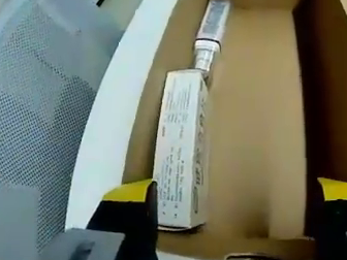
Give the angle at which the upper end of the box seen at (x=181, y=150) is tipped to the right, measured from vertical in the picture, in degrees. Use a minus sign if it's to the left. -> 2
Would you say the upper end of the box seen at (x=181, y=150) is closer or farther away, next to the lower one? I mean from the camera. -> Farther away.
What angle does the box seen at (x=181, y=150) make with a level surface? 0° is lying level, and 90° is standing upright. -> 3 deg.
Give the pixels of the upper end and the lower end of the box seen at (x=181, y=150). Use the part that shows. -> (x=186, y=69) and (x=181, y=229)
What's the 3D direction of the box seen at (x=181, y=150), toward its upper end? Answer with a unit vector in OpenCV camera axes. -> [0.07, -0.95, 0.29]
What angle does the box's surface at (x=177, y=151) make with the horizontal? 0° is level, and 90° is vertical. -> 2 deg.
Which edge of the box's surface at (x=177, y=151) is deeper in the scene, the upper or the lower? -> Upper.
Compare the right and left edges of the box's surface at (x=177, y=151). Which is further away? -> Left.
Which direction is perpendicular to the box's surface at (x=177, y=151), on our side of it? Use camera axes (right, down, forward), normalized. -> [-0.25, -0.34, -0.91]
